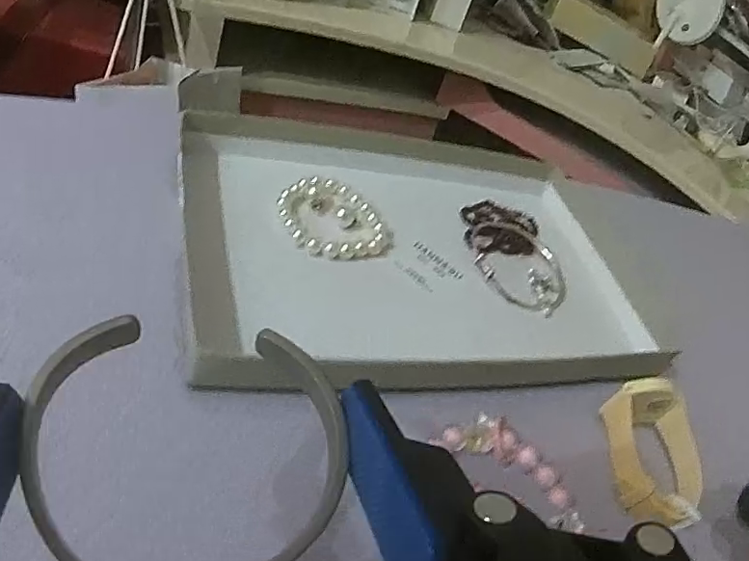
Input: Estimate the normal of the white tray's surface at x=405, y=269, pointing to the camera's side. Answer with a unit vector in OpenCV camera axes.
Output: x=0.34, y=-0.69, z=-0.64
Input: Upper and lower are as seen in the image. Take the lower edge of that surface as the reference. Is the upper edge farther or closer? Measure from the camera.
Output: farther
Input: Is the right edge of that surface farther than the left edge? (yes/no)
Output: yes
